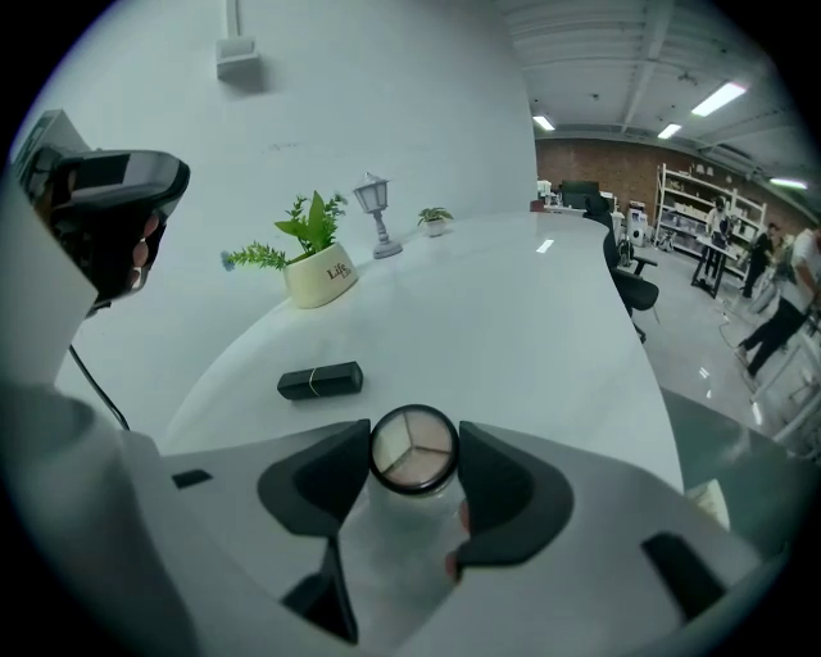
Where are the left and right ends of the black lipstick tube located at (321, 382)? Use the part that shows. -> (277, 389) and (362, 375)
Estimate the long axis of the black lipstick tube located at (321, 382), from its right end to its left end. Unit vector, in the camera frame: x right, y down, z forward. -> [-0.97, 0.22, 0.07]
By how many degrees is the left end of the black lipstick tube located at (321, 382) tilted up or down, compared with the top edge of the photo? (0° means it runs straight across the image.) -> down by 9°
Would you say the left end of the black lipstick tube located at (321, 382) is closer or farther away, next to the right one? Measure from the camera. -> farther away
